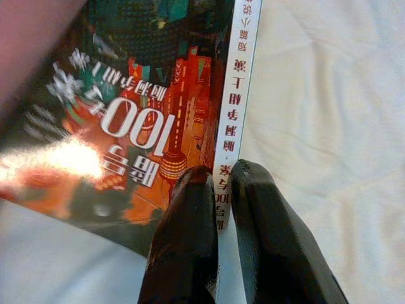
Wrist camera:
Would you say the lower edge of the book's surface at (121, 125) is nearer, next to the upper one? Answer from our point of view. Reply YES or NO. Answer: YES
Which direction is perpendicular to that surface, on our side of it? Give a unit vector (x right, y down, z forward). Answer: [-0.05, -0.09, -0.99]
